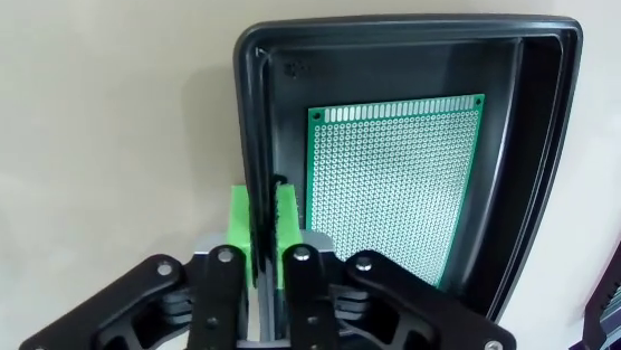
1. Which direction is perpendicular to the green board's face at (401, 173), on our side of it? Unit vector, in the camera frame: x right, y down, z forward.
(0.26, 0.50, -0.82)
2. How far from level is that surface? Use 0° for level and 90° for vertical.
2°
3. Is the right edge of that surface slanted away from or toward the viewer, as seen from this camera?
Away
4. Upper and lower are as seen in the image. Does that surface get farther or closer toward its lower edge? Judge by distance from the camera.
Farther
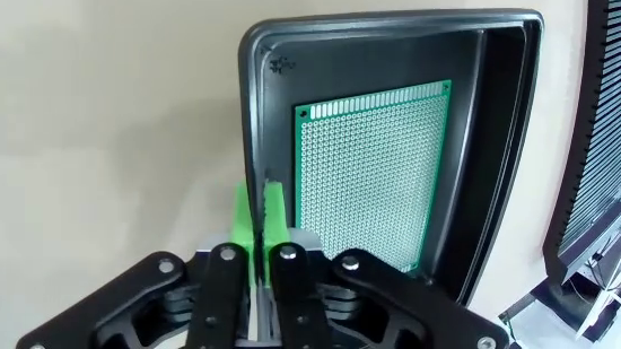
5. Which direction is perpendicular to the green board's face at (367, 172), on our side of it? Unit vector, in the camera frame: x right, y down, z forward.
(0.40, 0.50, -0.77)
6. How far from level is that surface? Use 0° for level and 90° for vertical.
3°
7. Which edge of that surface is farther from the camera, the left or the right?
Right
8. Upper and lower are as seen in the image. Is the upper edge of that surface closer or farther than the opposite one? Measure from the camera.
Closer
